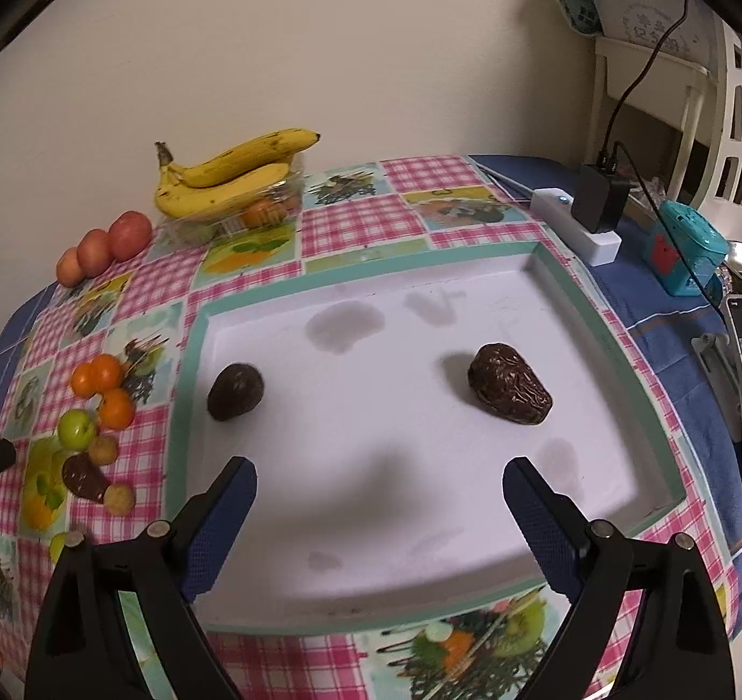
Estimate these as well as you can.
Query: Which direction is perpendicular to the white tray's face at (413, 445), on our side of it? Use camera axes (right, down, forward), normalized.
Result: x=-0.11, y=-0.60, z=-0.79
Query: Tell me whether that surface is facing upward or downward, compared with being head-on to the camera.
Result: Up
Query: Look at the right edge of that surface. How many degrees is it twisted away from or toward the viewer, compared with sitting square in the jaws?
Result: 6° toward
